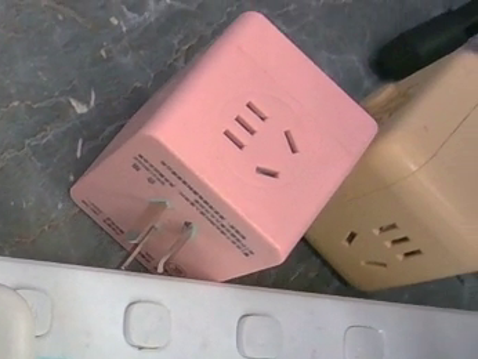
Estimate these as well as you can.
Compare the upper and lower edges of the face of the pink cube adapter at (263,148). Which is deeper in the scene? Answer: Upper.
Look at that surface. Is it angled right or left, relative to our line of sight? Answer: Right.
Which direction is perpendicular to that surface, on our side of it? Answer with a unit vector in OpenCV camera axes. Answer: (0.59, -0.32, -0.74)
